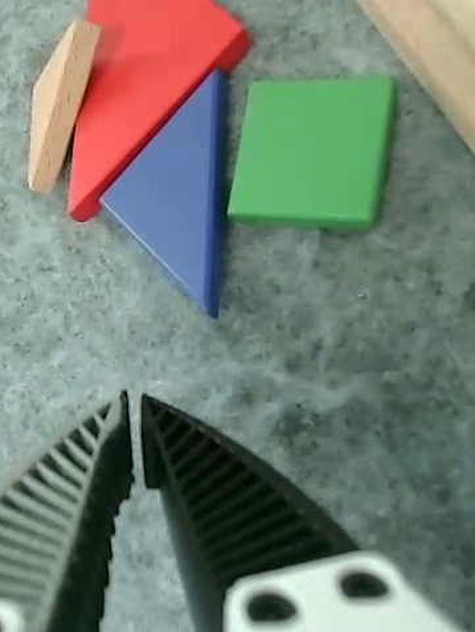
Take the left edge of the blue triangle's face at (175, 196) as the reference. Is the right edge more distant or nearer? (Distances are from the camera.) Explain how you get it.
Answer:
Normal (right, down, forward): (-0.28, -0.18, -0.94)
Result: nearer
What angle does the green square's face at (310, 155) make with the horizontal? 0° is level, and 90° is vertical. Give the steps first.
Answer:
Normal (right, down, forward): (-0.30, -0.18, -0.93)
Up: (-0.28, -0.18, -0.94)
Result: 2 deg
